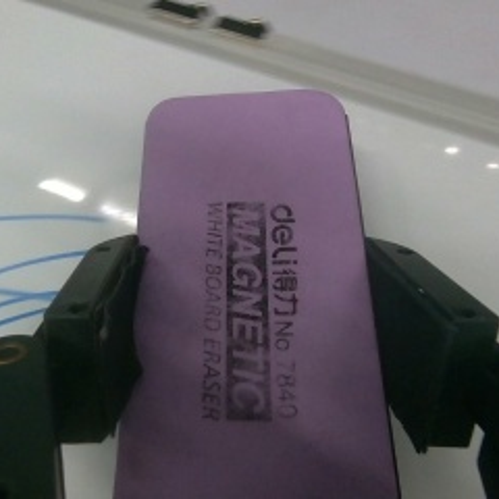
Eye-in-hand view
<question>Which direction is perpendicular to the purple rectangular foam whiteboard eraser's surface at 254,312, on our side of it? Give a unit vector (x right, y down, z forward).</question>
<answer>(-0.02, -0.34, -0.94)</answer>
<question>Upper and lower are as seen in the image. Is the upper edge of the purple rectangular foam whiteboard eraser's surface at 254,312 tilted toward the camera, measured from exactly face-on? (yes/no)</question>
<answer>no</answer>
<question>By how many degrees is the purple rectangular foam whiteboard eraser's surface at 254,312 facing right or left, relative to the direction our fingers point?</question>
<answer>9° left</answer>
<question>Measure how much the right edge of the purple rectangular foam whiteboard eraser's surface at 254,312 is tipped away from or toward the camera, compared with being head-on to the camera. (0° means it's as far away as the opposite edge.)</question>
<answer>0°</answer>
